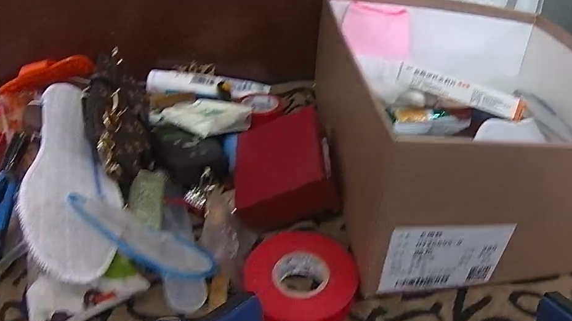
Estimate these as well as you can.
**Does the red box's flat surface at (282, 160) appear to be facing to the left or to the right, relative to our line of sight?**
to the left

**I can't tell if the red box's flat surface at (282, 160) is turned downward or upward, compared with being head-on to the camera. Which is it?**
upward

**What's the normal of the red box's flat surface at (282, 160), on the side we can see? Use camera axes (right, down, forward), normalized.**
x=-0.45, y=-0.61, z=-0.65

